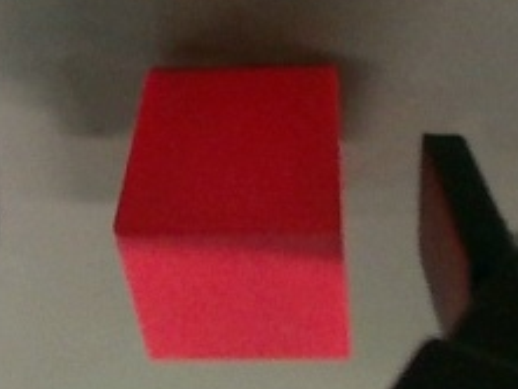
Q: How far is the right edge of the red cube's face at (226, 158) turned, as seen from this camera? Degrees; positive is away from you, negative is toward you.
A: -7
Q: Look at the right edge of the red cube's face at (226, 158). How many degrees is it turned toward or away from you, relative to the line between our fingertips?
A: 3° toward
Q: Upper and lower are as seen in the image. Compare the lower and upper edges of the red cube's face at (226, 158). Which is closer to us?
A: lower
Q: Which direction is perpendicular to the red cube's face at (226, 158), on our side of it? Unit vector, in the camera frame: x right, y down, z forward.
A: (-0.07, -0.63, -0.77)
